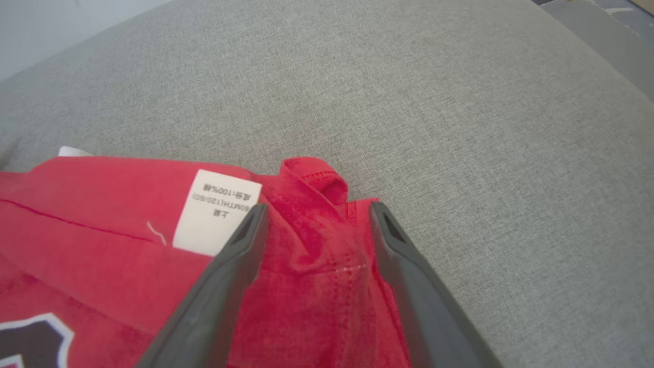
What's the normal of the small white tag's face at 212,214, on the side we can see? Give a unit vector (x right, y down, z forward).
x=0.12, y=-0.20, z=-0.97
